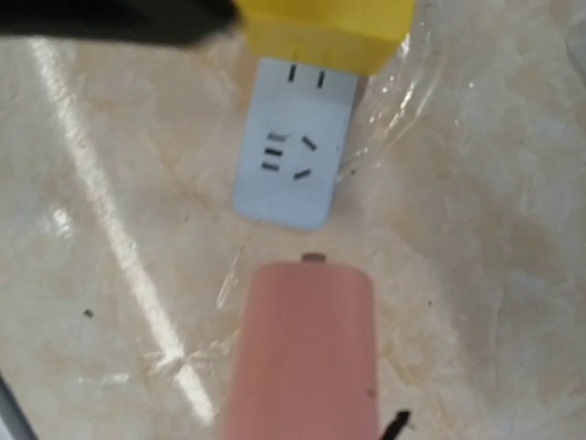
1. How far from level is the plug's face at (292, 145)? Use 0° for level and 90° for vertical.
1 degree.
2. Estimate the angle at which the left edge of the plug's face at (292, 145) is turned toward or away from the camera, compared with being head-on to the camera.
1 degree away from the camera.
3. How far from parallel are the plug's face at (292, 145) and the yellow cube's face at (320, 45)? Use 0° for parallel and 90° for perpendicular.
90 degrees.
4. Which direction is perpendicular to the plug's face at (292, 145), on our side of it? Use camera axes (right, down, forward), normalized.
(-0.02, 0.09, -1.00)
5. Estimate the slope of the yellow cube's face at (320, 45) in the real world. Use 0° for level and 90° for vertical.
90 degrees.
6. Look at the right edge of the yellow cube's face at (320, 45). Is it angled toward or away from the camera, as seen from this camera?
Toward the camera.
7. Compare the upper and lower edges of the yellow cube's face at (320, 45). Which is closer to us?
The upper edge.
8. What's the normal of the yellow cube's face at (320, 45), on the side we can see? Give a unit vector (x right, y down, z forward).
(-0.19, 0.98, 0.10)
